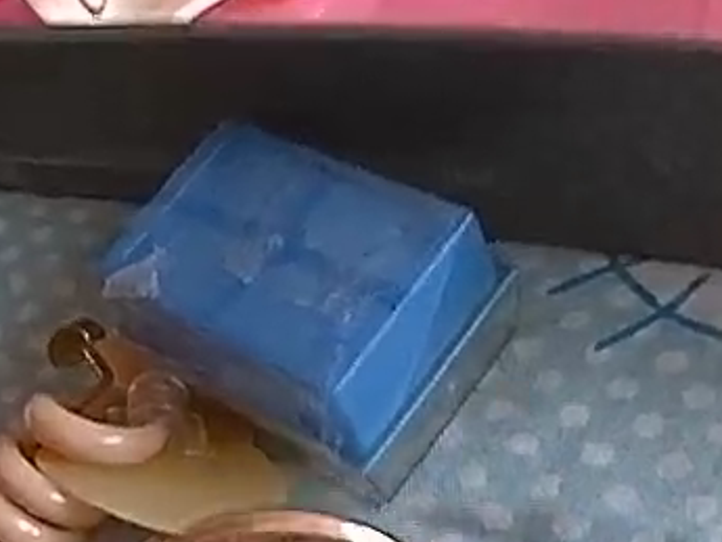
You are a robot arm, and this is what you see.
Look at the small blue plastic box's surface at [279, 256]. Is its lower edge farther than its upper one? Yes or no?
No
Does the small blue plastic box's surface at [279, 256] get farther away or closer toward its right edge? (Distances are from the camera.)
Closer
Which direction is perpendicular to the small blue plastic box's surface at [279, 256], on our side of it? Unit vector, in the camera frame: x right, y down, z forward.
(-0.28, -0.55, -0.79)
